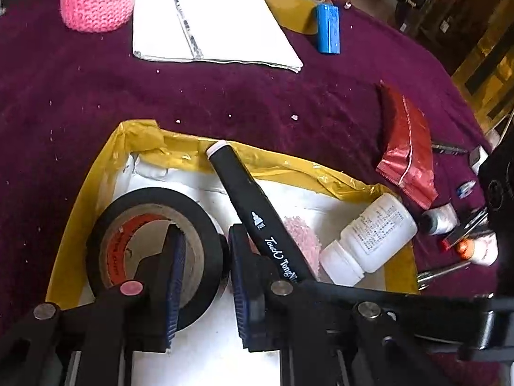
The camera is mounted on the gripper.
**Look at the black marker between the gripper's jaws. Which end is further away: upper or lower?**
Upper.

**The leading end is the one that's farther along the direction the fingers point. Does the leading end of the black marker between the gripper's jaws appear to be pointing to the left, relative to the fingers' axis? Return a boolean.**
True

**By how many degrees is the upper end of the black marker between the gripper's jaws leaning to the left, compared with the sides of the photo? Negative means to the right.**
31

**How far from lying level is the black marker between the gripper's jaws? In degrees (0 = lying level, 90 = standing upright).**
10 degrees.

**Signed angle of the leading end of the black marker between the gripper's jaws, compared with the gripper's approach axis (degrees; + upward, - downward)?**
36

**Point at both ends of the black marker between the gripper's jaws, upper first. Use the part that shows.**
[215, 144] and [302, 287]

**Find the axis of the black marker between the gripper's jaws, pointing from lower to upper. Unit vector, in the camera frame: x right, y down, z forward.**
[-0.50, -0.77, 0.40]

